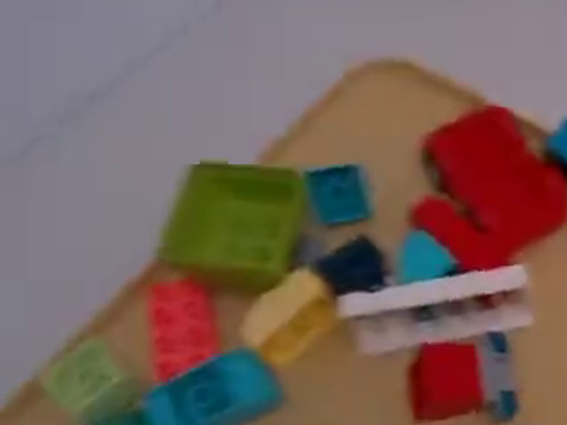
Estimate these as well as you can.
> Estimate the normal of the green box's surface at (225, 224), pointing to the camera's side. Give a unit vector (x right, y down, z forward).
(-0.16, -0.46, -0.87)
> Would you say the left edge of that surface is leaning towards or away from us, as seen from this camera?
Away.
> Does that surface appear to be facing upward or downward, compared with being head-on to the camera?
Up.
